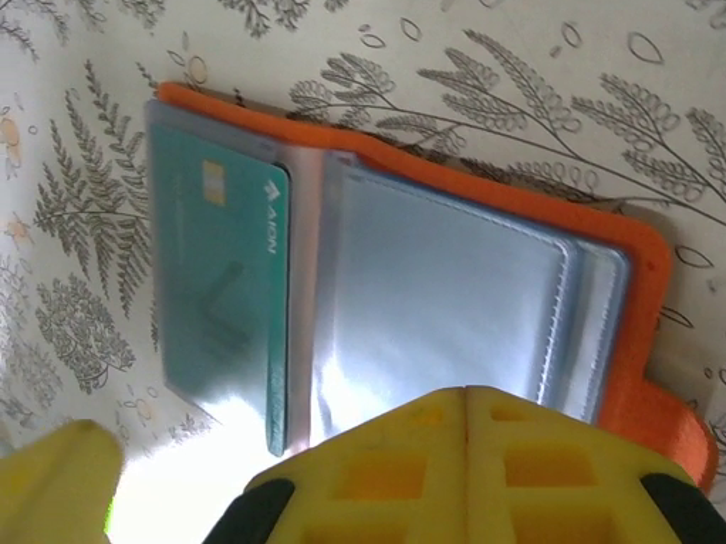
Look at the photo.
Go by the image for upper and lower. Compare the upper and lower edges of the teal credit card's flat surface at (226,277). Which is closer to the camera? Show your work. Normal (right, down, forward): x=-0.65, y=0.32, z=-0.69
Result: The upper edge.
